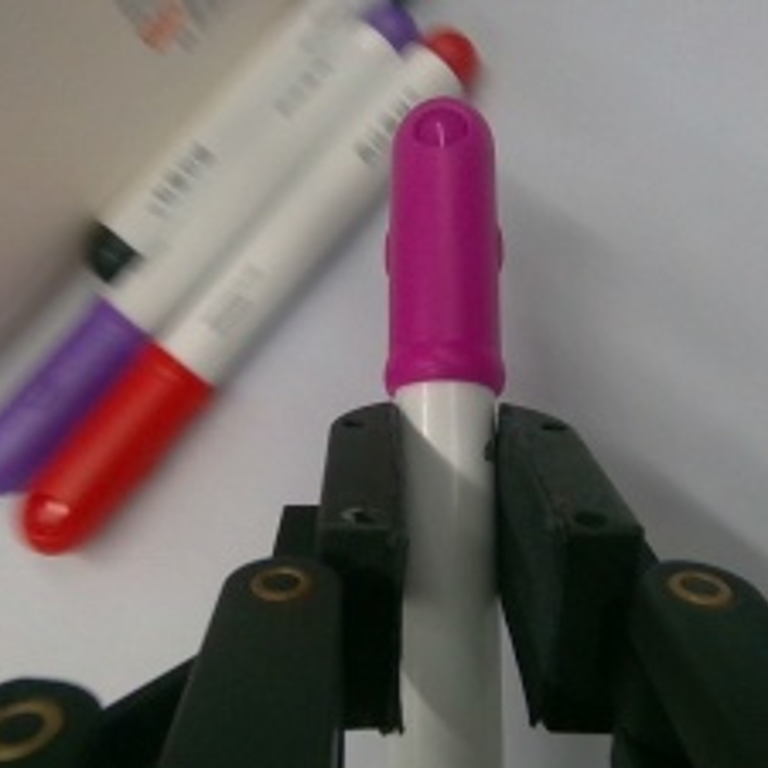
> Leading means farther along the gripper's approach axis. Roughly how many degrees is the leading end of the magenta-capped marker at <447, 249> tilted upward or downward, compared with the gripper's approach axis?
Up by 61 degrees
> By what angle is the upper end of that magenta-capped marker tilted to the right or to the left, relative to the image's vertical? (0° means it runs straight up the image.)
Right by 1 degree
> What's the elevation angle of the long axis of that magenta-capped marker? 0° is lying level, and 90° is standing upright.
2 degrees
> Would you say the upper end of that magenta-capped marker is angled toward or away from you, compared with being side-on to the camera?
Away
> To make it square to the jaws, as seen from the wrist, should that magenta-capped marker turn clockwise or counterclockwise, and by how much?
Turn it CCW by 3 degrees
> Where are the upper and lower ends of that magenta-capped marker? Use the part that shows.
<450, 96> and <443, 391>
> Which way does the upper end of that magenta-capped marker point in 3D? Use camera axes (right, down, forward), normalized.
[0.04, -0.97, 0.25]
